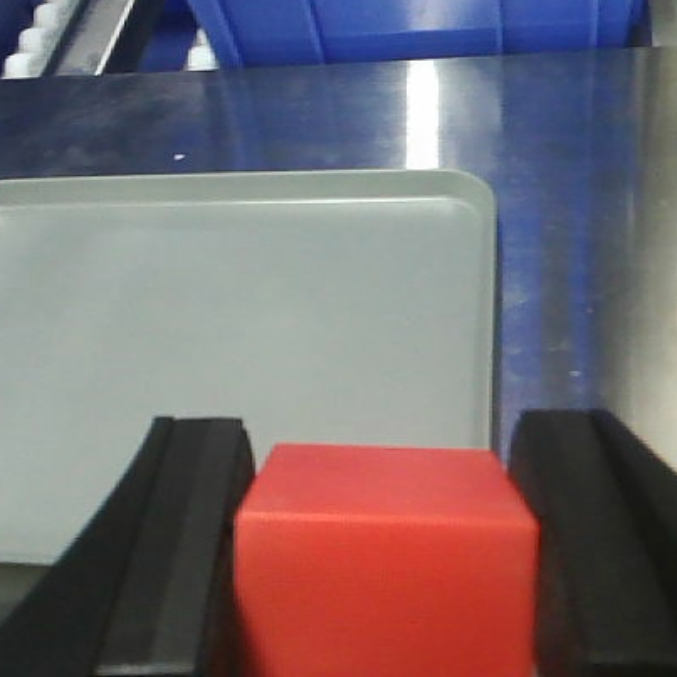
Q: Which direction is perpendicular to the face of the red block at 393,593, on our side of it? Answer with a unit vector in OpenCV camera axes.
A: (0.00, 0.24, -0.97)
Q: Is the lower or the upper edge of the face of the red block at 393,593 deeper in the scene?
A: Lower
